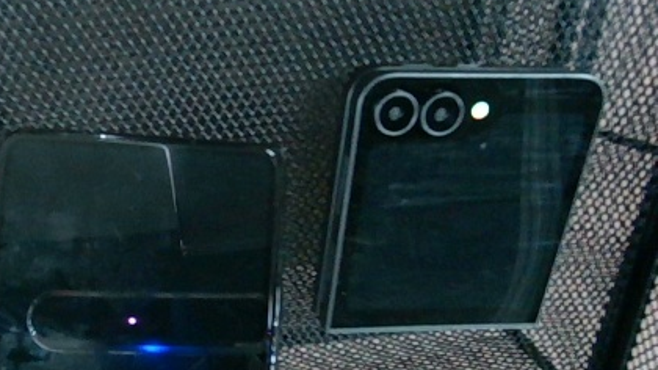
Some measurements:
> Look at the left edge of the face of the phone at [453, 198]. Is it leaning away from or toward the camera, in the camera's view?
toward the camera
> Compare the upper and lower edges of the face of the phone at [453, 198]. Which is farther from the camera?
the lower edge
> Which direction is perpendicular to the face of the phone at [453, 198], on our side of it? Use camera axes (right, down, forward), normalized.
x=0.28, y=0.34, z=-0.90
